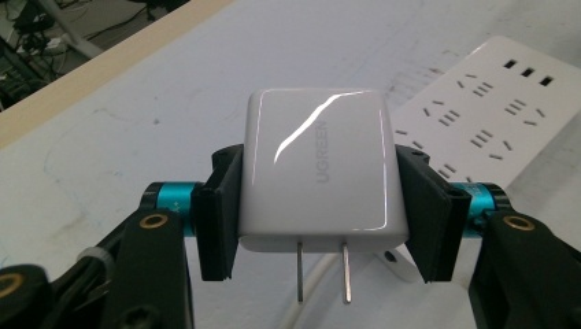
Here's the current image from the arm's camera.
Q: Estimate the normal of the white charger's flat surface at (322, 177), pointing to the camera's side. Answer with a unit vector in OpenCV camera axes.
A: [-0.02, -0.44, -0.90]
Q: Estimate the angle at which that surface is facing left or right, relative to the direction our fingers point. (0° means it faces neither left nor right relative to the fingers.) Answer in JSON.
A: {"direction": "left", "degrees": 2}
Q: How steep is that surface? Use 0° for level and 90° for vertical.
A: 8°
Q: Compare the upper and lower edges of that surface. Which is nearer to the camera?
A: Lower
